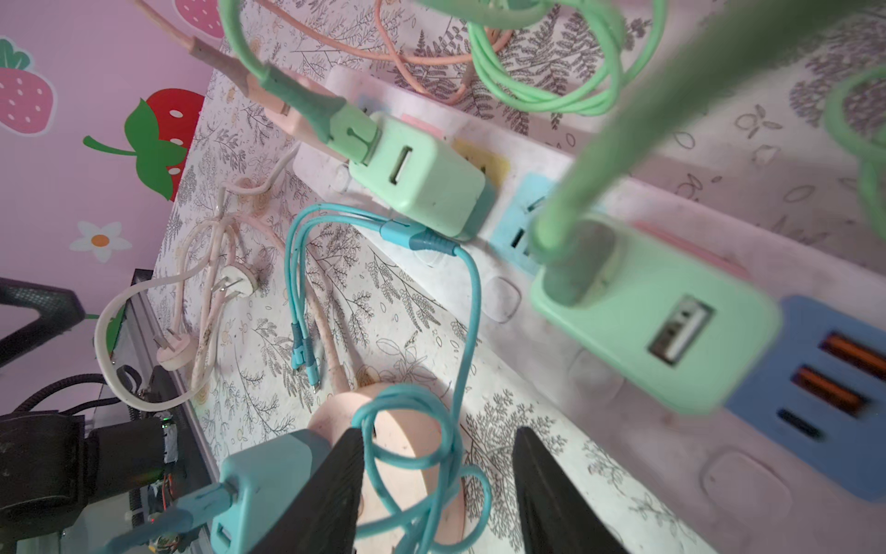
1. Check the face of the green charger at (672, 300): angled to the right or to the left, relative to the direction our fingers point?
To the left
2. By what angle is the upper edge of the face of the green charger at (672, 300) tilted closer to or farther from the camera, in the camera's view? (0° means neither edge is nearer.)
Farther from the camera by 2 degrees
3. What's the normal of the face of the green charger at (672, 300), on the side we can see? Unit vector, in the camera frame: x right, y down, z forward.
x=-0.45, y=-0.09, z=-0.89
